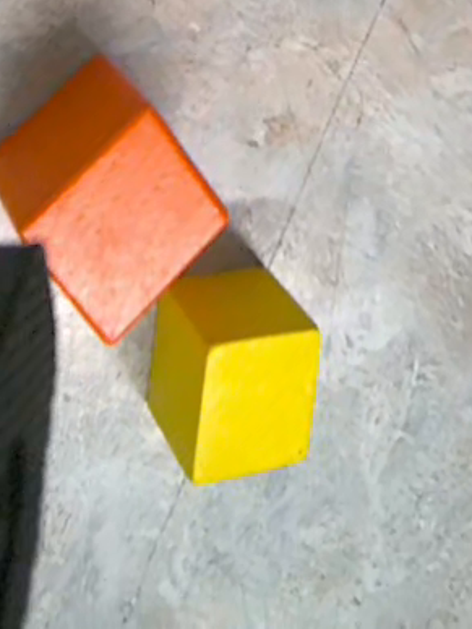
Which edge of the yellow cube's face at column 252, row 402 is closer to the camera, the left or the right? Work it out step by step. Normal (right, down, forward): x=0.38, y=0.46, z=-0.80
Result: the left edge
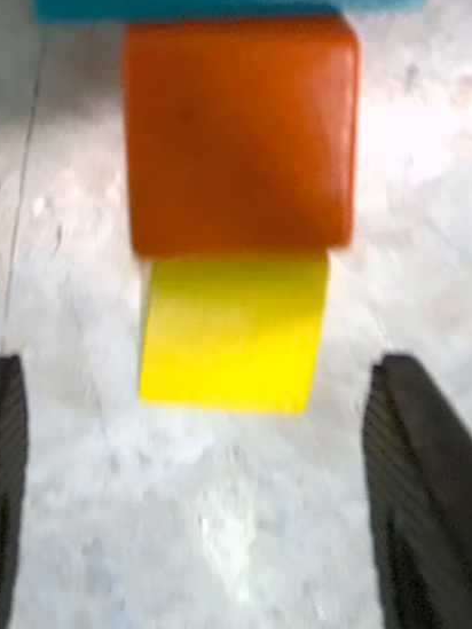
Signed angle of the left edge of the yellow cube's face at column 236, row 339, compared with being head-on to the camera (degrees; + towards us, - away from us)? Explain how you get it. Normal (right, down, forward): x=0.09, y=0.61, z=-0.79
Result: 7
